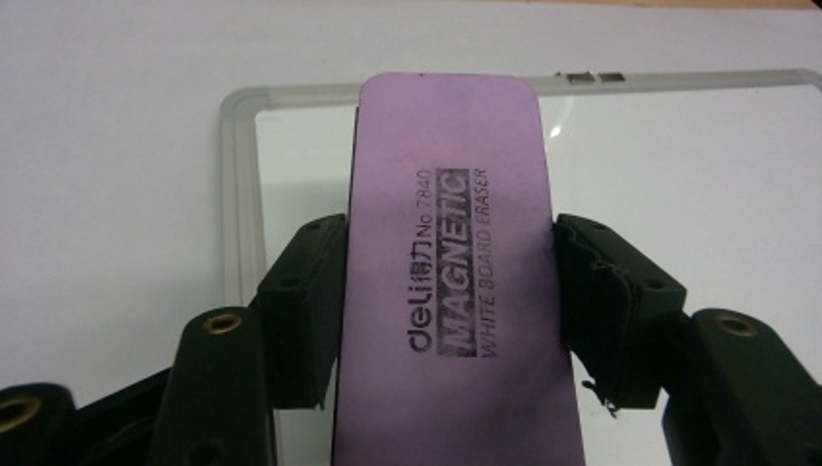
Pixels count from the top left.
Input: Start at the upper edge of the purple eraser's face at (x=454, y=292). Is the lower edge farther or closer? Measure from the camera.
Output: closer
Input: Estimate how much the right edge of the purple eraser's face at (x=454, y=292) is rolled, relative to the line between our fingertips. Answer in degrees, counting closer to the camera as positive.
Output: -1
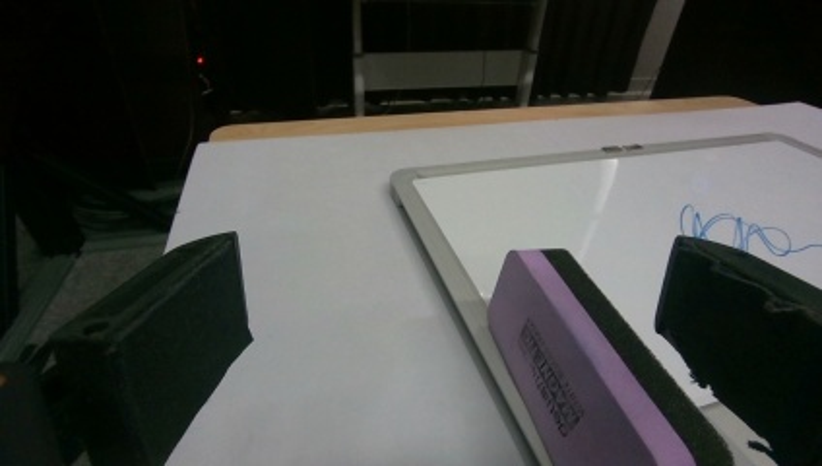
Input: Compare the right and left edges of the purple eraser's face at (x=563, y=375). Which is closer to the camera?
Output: right
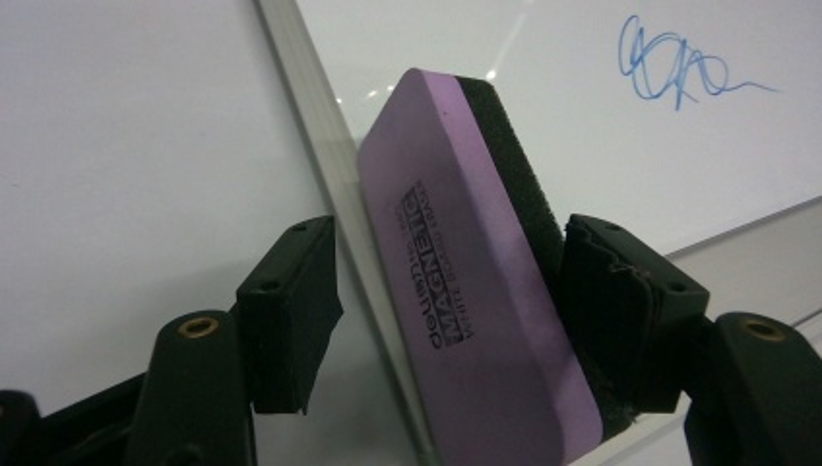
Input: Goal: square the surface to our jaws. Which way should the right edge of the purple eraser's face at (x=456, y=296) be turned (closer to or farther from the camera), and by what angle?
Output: turn it farther from the camera by 55°
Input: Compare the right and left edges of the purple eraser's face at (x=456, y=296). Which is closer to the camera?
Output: right
